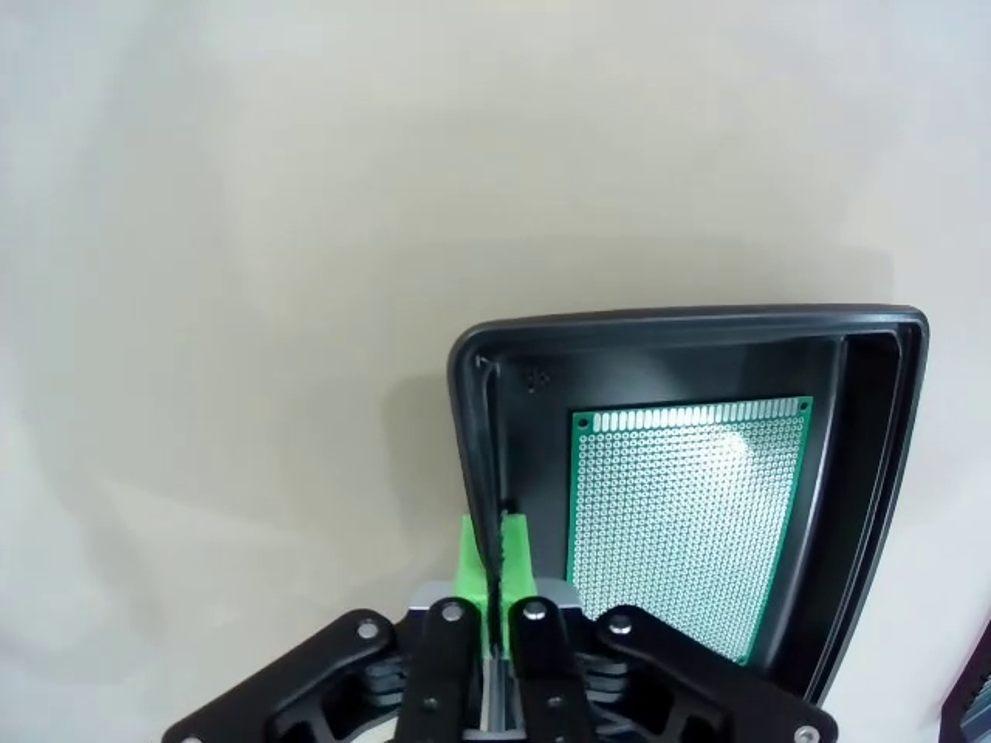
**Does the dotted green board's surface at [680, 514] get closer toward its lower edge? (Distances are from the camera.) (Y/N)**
N

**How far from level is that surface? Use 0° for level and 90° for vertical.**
3 deg

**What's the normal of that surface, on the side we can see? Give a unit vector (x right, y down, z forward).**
(0.06, 0.32, -0.95)

